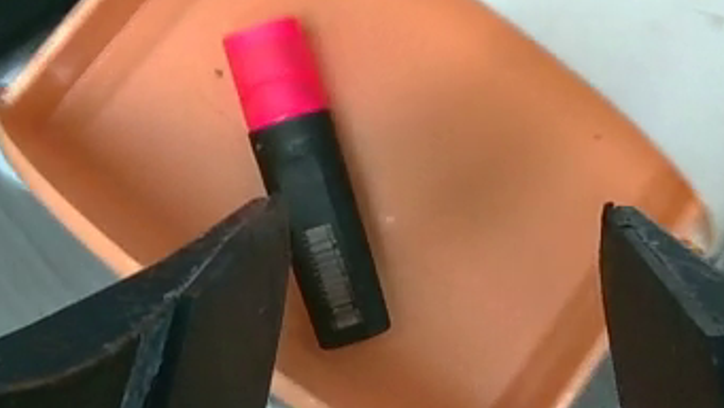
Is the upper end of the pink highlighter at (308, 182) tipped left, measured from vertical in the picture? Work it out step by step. Ends: upper (258, 25); lower (359, 340)
Result: Yes.
